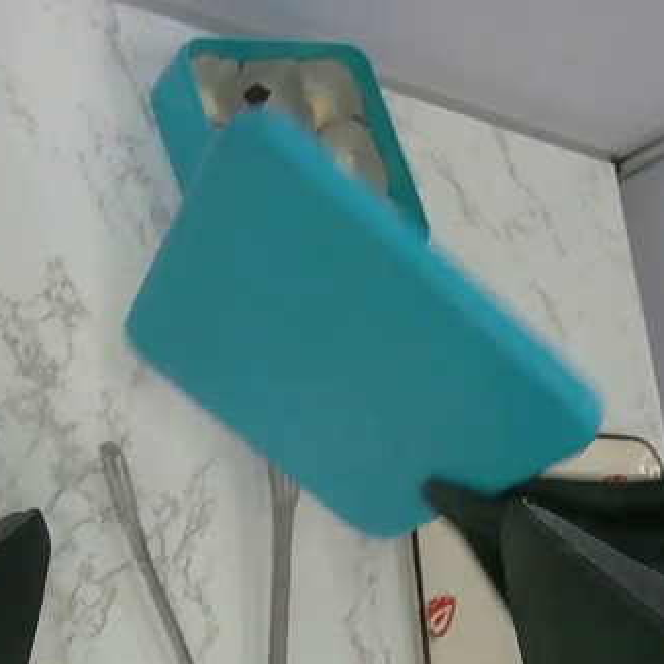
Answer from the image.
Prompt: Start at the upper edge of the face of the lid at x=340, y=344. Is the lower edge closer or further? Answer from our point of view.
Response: Further.

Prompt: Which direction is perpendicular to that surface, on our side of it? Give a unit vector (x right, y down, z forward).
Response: (-0.47, 0.58, -0.67)

